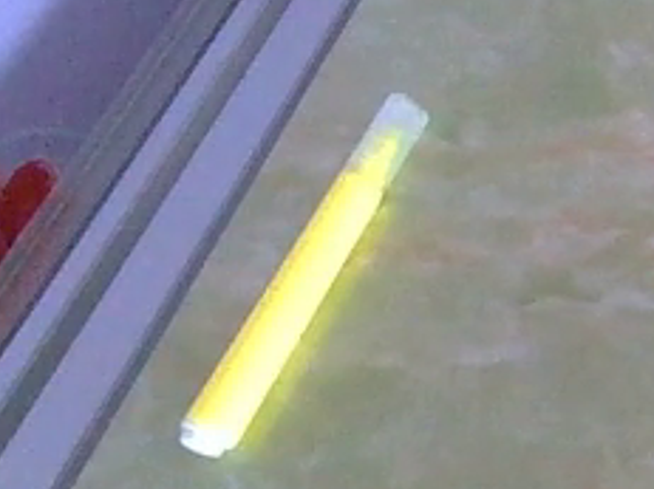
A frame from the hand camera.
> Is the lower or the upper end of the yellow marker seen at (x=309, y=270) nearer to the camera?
lower
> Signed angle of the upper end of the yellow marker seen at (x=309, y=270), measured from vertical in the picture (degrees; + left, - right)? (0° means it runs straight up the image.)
-32
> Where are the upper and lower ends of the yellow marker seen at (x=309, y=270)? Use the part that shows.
(x=414, y=102) and (x=197, y=451)
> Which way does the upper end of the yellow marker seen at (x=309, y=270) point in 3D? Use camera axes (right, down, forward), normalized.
(0.46, -0.81, 0.36)
